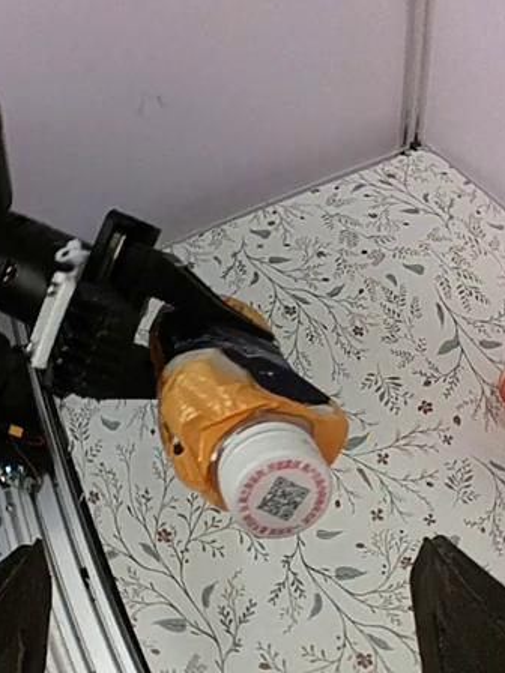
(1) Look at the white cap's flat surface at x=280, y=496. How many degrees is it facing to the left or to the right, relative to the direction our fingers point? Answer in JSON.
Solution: {"direction": "right", "degrees": 8}
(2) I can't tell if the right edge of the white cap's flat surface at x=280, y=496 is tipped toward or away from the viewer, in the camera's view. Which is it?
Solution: away
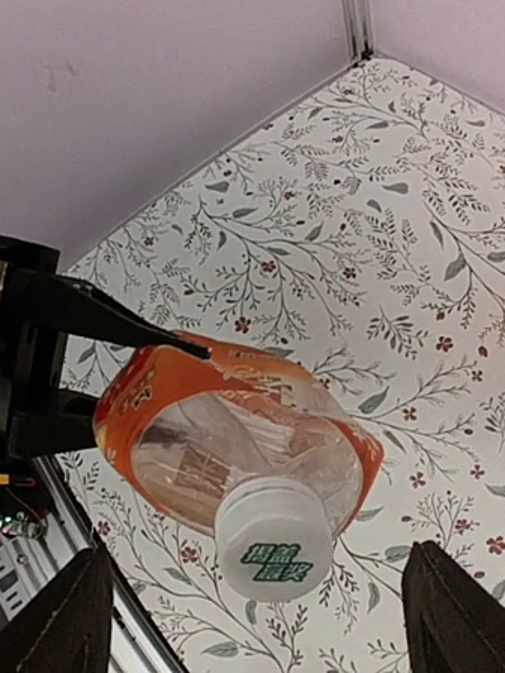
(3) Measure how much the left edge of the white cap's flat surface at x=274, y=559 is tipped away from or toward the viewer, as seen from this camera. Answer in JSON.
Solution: {"direction": "toward", "degrees": 7}
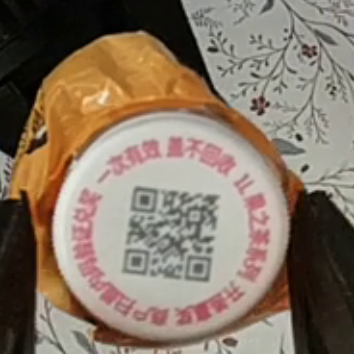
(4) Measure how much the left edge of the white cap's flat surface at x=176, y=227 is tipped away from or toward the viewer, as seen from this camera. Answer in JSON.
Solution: {"direction": "away", "degrees": 2}
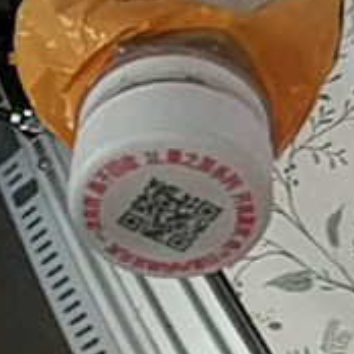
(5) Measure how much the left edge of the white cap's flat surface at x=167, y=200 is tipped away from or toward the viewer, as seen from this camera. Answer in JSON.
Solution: {"direction": "away", "degrees": 7}
